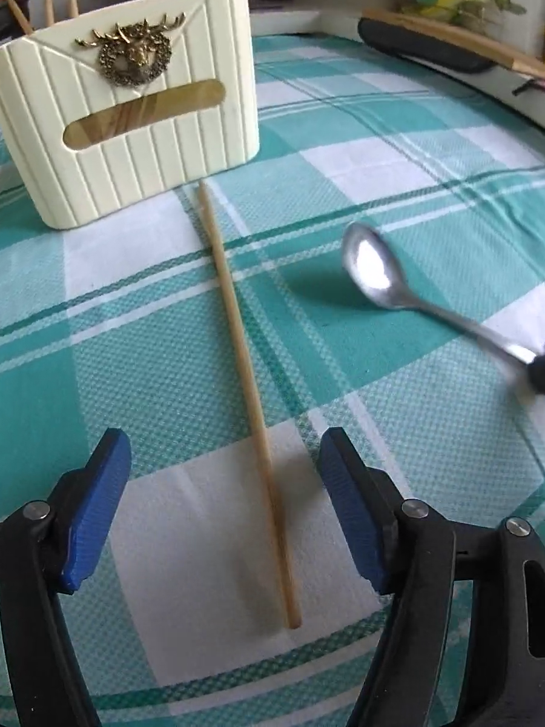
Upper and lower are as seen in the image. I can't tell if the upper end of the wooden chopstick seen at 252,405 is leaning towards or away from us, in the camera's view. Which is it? away
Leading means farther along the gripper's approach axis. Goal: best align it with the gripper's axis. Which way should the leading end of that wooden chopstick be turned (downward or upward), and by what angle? turn it down by 40°
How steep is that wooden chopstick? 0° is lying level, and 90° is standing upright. 0°
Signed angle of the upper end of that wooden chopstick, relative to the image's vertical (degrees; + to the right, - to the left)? -12
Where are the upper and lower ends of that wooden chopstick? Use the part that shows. 202,181 and 297,627
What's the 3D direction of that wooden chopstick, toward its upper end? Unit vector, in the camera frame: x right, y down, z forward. [-0.22, -0.84, 0.49]
